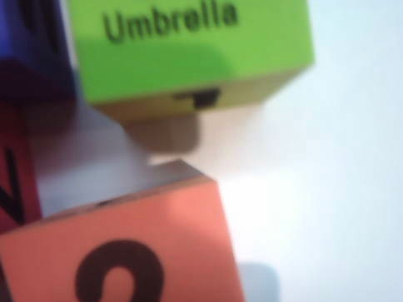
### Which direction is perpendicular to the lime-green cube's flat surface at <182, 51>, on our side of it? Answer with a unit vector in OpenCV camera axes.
x=0.07, y=-0.03, z=-1.00

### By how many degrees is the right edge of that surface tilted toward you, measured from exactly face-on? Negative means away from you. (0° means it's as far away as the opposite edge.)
-2

